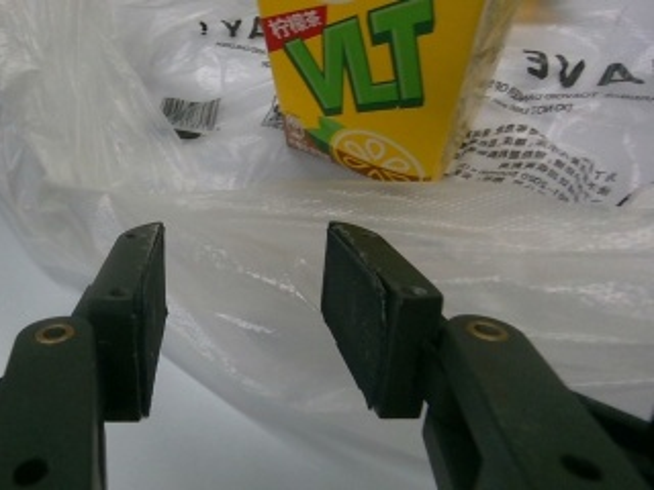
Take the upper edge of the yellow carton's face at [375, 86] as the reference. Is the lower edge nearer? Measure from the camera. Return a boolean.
False
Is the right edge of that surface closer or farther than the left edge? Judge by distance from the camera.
Closer.
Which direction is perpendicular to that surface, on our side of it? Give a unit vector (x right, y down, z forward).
(-0.48, 0.79, -0.38)
